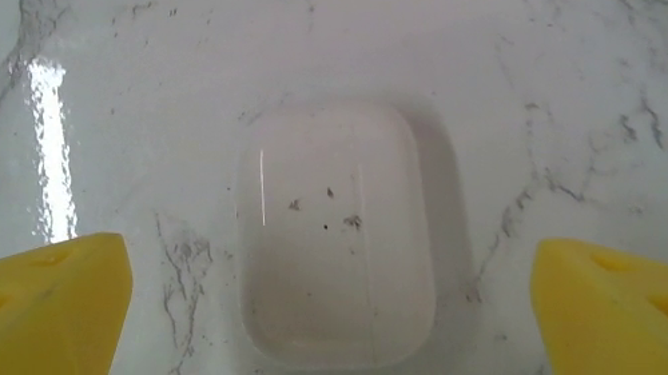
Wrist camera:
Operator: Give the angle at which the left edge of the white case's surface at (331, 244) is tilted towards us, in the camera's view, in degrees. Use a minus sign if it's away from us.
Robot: -5
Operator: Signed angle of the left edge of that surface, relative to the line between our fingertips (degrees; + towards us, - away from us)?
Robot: -5
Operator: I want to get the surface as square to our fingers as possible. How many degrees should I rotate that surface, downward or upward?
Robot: turn it 42° down
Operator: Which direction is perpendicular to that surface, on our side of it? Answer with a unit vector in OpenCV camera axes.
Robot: [-0.08, -0.04, -1.00]
